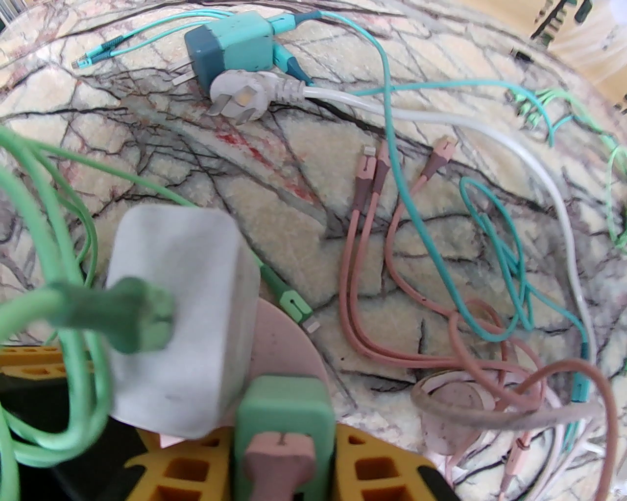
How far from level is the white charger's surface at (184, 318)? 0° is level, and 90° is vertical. 3°
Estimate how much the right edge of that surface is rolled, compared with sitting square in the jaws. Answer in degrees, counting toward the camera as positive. -3
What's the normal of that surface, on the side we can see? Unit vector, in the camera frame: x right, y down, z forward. (0.13, -0.25, -0.96)
